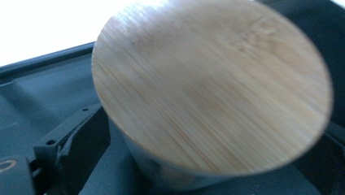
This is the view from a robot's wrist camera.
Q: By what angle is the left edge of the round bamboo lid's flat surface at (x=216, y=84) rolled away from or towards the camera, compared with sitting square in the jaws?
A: towards by 3 degrees
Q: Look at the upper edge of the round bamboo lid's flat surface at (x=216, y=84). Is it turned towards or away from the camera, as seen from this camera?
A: away
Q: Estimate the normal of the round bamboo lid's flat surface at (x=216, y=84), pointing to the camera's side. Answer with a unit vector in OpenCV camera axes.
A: x=0.05, y=-0.50, z=-0.87
